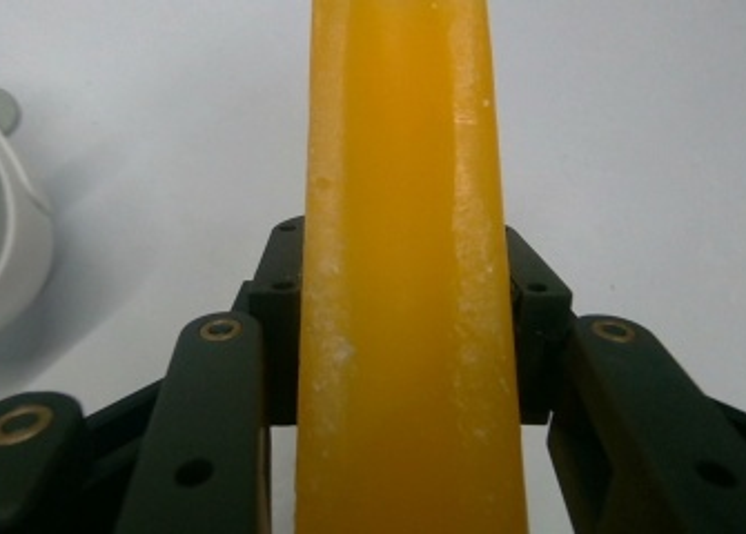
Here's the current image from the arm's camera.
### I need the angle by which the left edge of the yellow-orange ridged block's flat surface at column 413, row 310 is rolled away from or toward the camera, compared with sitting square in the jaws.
1° away from the camera

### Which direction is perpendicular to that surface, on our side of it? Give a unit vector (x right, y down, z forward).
(0.01, -0.23, -0.97)

